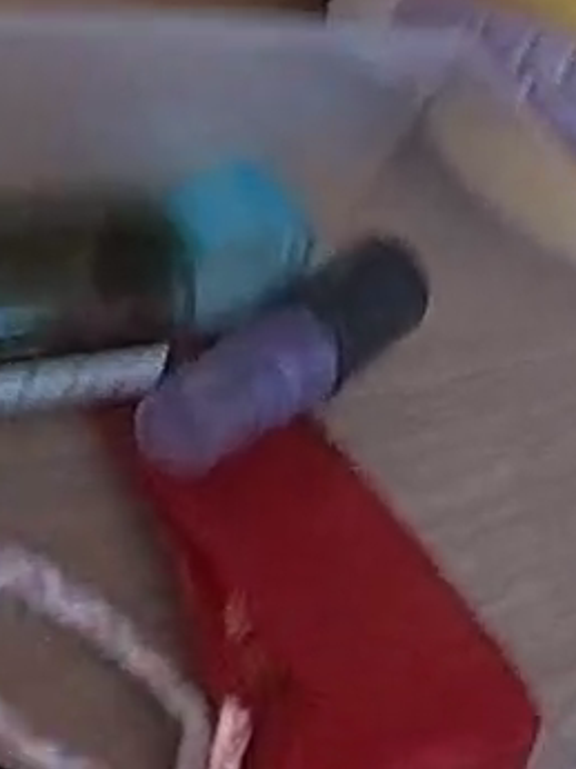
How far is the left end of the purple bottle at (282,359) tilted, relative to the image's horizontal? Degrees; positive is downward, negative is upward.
35
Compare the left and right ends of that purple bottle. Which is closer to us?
left
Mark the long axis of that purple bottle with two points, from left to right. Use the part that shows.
(143,453) and (418,262)
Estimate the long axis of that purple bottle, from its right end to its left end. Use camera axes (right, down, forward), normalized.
x=-0.60, y=0.40, z=-0.69
